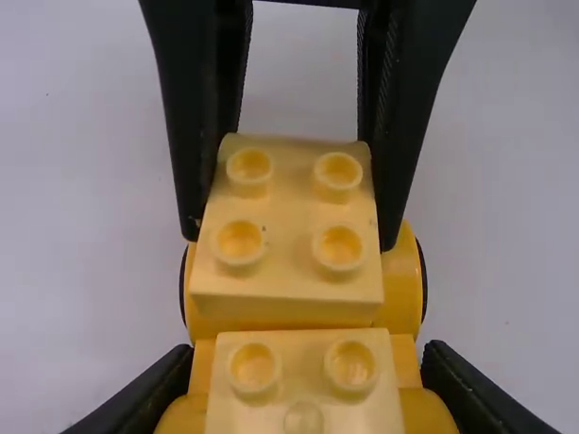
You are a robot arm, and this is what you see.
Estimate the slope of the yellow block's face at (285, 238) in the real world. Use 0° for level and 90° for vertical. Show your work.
Normal (right, down, forward): [0.02, -0.53, -0.85]
Up: [-0.05, -0.62, -0.79]
Result: 7 degrees
